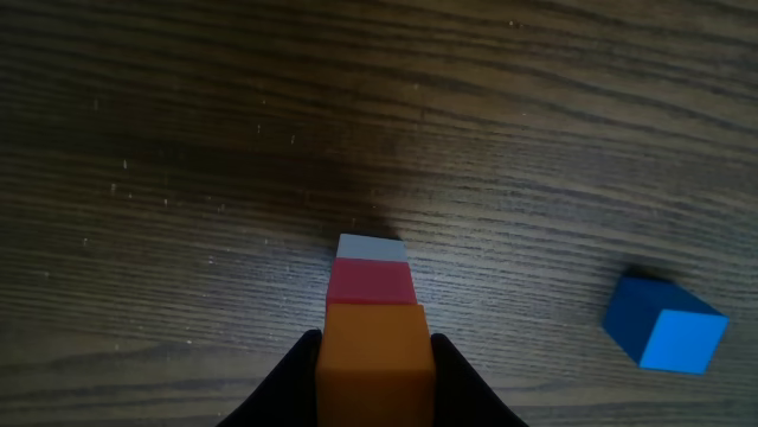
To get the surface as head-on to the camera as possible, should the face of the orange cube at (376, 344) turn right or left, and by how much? turn it 3 deg left
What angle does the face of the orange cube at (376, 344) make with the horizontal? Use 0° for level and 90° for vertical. 84 deg
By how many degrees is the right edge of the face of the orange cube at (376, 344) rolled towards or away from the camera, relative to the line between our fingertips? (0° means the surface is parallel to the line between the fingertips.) 3 deg away from the camera
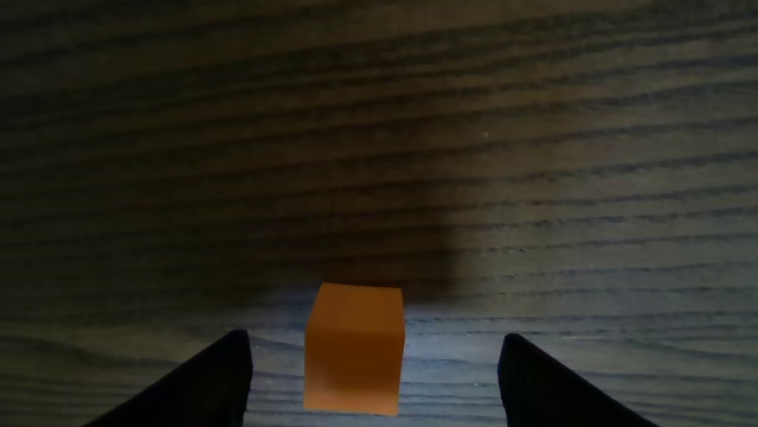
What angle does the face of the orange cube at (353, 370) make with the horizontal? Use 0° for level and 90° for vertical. 9 deg
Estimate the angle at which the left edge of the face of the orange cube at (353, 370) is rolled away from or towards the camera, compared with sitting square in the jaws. 4 deg towards the camera
